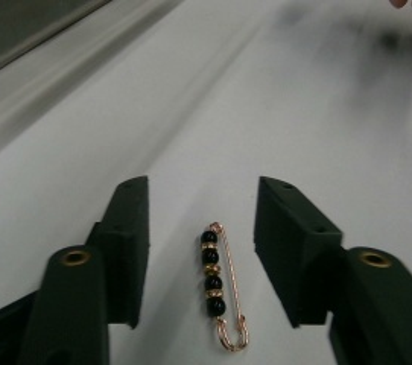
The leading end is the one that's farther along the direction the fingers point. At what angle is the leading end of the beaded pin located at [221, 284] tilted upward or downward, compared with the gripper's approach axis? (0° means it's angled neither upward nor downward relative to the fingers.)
Up by 42 degrees.
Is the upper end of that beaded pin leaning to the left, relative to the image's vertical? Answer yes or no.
Yes.
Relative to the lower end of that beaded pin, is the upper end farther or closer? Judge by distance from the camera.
Farther.
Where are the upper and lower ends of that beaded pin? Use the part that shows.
[210, 223] and [233, 351]
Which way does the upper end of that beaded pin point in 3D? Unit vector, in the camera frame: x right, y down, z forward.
x=-0.16, y=-0.85, z=0.50
